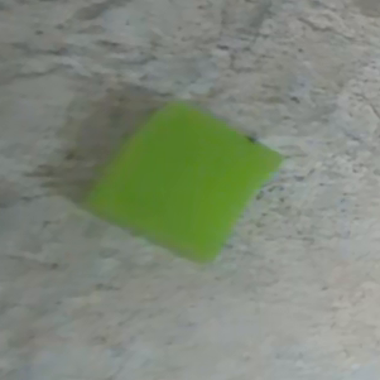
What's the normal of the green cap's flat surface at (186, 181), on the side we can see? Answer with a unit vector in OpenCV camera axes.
x=0.16, y=-0.10, z=-0.98
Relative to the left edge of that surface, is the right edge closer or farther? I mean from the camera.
Farther.
